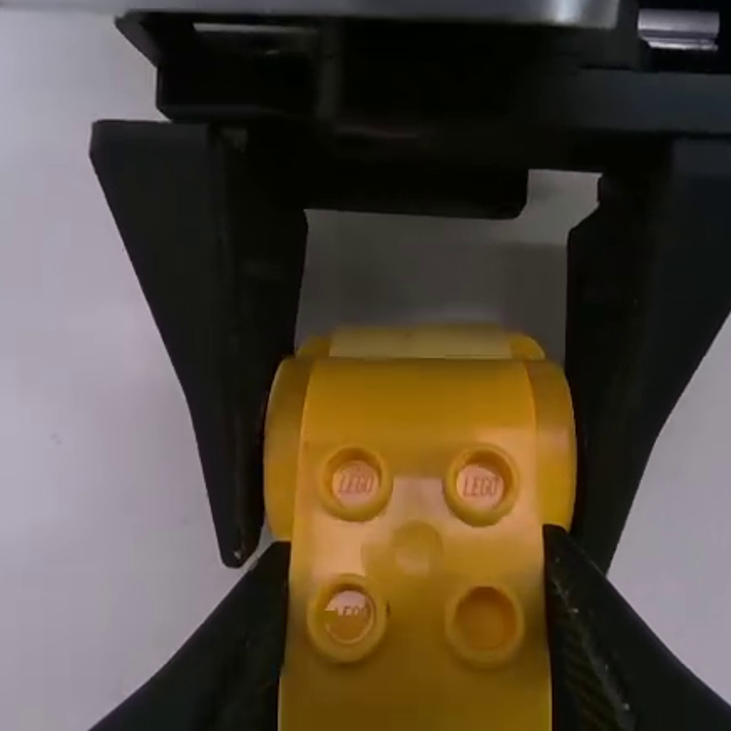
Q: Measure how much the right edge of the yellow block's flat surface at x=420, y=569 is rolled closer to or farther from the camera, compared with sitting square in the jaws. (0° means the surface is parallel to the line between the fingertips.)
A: 1 deg farther
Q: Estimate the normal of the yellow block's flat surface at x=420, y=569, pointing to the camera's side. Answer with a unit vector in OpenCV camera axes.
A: x=-0.05, y=-0.35, z=-0.93
